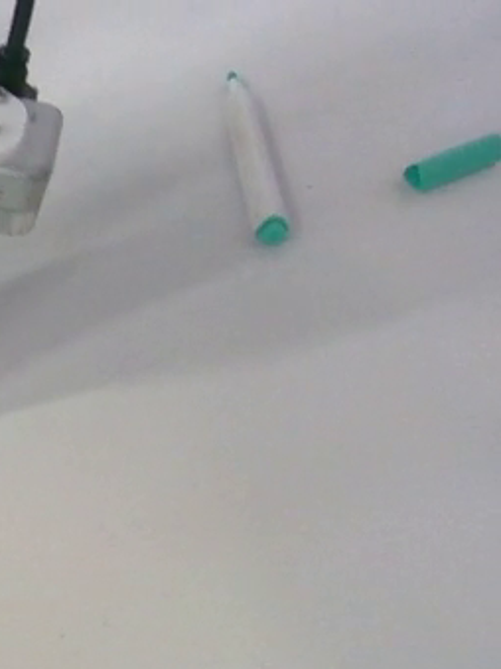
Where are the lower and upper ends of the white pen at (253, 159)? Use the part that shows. (276, 244) and (230, 72)
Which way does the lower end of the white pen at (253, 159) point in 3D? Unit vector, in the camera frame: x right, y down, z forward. [0.18, 0.78, -0.60]
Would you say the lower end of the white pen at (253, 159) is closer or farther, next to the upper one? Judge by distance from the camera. closer
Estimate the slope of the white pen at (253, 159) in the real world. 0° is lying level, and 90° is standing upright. 2 degrees
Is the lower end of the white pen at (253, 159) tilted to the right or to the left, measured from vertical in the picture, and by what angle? right by 15 degrees
